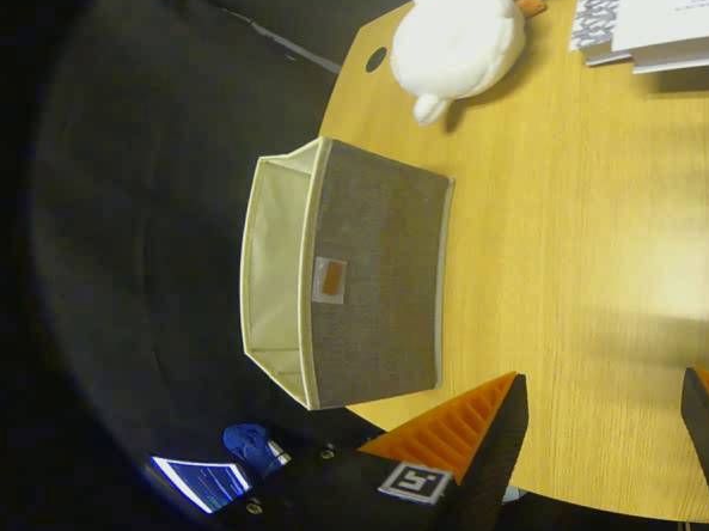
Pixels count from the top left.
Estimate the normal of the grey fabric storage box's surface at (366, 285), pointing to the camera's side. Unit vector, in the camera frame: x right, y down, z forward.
[0.57, 0.07, -0.82]
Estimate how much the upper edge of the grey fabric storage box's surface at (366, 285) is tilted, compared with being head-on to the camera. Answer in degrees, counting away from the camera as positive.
-8
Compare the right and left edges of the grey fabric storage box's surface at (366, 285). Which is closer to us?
left
